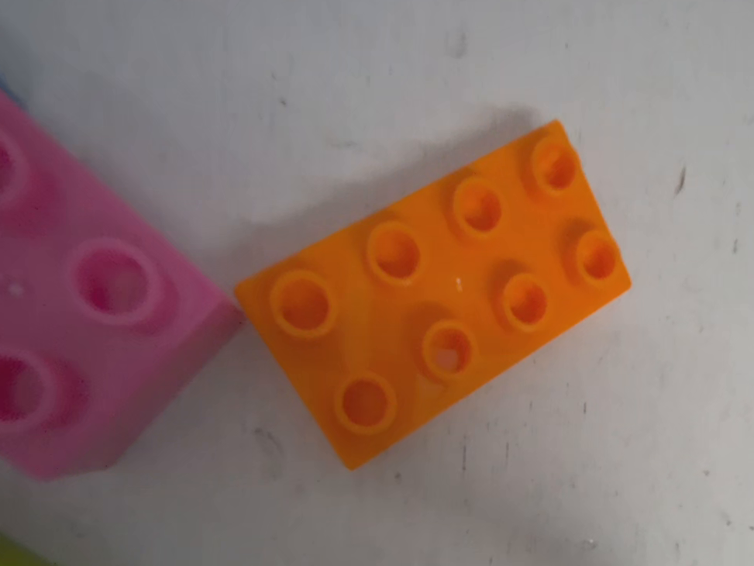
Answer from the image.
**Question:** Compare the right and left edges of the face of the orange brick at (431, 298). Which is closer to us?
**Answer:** left

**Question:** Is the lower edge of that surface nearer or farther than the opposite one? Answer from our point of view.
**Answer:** nearer

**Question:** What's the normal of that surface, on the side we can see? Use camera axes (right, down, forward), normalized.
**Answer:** (0.08, -0.22, -0.97)

